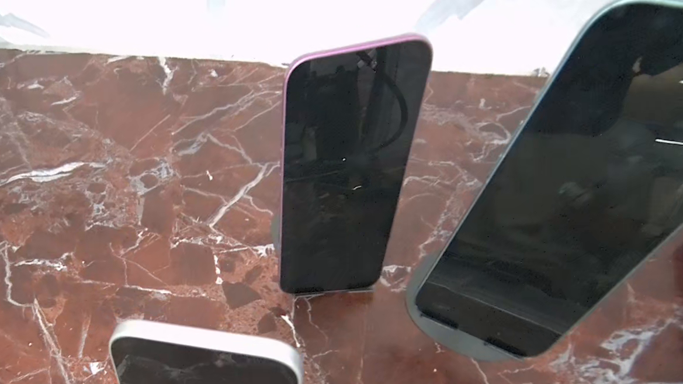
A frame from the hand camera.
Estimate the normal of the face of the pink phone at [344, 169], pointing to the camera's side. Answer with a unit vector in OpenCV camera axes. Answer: x=0.21, y=0.48, z=-0.85
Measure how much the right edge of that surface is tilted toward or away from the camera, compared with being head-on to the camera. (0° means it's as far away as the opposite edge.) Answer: away by 14°
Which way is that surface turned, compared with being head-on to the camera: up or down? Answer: down
